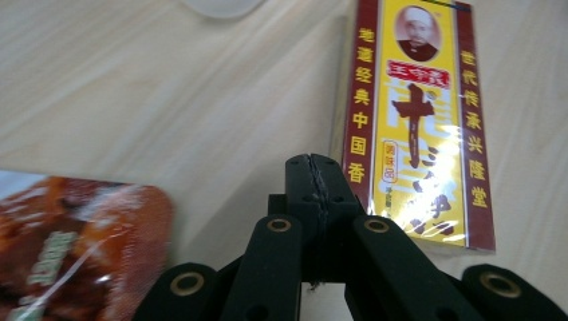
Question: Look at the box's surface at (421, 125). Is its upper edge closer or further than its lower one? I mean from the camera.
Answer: Further.

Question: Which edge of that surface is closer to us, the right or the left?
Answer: The left edge.

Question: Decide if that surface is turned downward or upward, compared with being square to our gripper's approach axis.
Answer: Upward.

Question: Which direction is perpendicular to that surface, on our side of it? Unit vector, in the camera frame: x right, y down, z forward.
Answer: x=0.08, y=-0.29, z=-0.95

